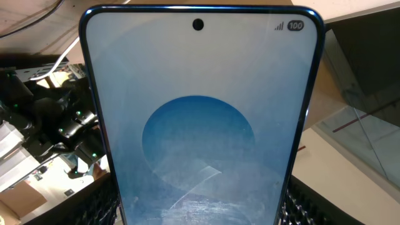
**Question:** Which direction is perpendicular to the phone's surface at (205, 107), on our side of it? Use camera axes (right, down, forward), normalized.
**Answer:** [-0.04, 0.39, -0.92]

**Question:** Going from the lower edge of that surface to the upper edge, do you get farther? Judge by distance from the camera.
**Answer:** No.

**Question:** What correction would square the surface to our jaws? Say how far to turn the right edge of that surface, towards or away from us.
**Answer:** Turn it away from us by 1 deg.

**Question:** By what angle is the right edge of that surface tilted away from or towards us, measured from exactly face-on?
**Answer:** Towards by 1 deg.

